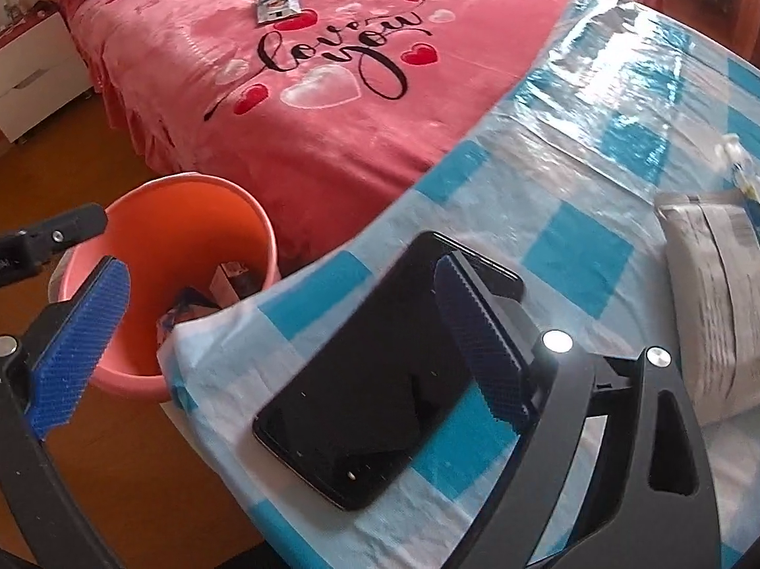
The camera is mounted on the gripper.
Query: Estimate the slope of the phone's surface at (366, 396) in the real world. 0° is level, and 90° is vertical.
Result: 1 degree
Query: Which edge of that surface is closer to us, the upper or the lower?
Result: Lower
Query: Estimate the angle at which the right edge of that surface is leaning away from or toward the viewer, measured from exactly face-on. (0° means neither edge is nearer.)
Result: Toward by 2 degrees
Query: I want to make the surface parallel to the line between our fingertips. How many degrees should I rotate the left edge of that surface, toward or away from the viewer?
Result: Turn it toward the viewer by 12 degrees
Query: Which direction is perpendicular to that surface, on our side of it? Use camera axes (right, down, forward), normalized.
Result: [-0.01, -0.45, -0.89]
